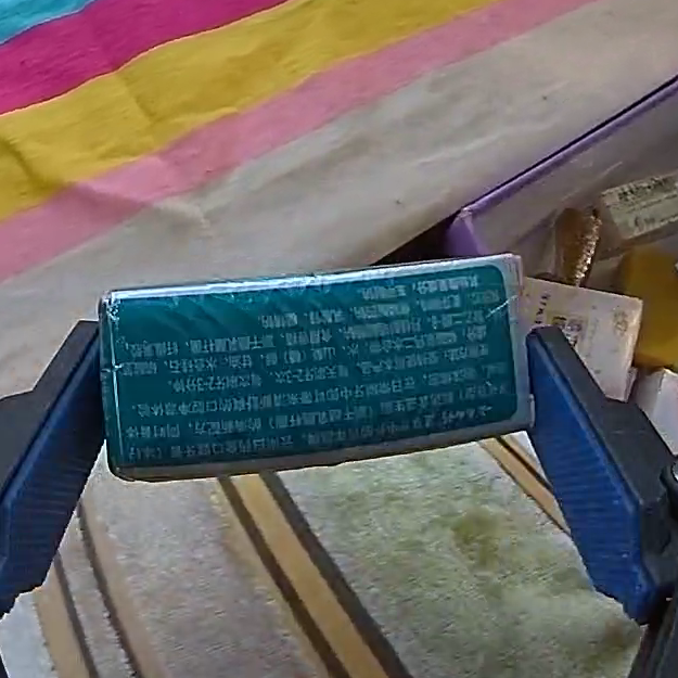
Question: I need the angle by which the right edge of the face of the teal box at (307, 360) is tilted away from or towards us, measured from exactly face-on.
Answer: away by 8°

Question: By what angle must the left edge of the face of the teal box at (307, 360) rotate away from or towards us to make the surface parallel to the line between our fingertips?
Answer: turn it away from us by 8°

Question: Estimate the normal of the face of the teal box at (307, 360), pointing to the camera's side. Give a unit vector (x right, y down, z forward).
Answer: [0.18, -0.02, -0.98]

